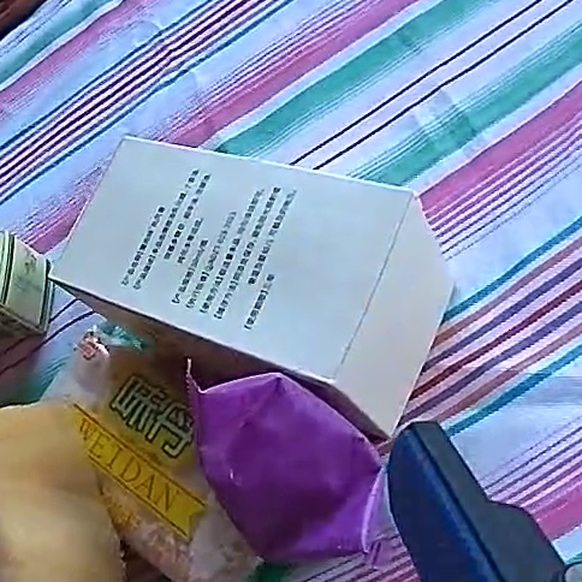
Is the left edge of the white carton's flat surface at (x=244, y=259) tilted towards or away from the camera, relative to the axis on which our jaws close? away
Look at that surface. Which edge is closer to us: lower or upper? lower
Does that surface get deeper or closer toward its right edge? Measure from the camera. closer
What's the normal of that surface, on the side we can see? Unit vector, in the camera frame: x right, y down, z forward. x=-0.38, y=-0.38, z=-0.84
